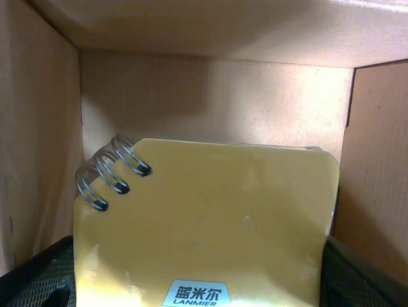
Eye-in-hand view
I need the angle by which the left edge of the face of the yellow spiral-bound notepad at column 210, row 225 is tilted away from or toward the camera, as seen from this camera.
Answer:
5 degrees toward the camera.
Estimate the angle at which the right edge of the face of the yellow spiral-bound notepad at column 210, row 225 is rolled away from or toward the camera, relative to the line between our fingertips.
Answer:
2 degrees away from the camera.
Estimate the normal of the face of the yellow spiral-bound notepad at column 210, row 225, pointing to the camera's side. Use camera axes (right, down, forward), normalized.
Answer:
x=0.06, y=0.07, z=-1.00
